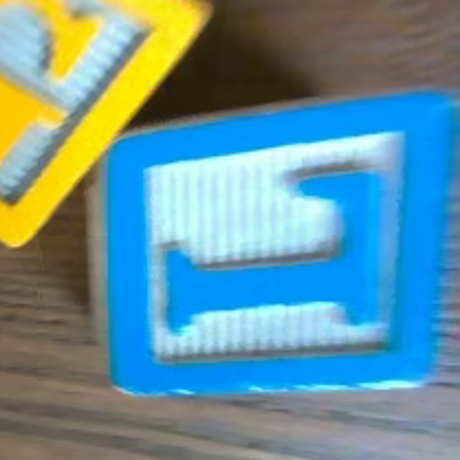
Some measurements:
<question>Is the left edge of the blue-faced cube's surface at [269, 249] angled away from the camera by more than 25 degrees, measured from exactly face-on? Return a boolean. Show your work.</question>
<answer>Normal (right, down, forward): (0.22, 0.16, -0.96)
Result: false</answer>
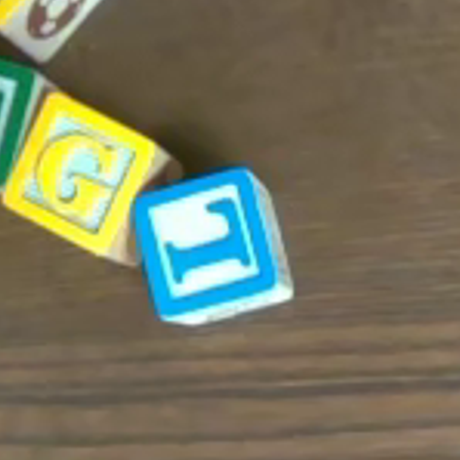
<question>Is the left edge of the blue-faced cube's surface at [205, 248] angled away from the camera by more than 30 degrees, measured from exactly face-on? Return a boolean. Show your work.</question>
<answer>Normal (right, down, forward): (-0.20, -0.13, -0.97)
Result: false</answer>
